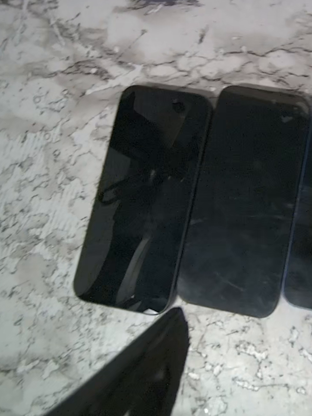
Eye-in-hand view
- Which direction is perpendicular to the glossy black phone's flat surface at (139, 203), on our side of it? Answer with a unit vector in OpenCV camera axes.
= x=-0.51, y=-0.03, z=-0.86
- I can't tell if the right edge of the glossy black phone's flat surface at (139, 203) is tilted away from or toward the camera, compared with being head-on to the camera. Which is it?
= Toward the camera.
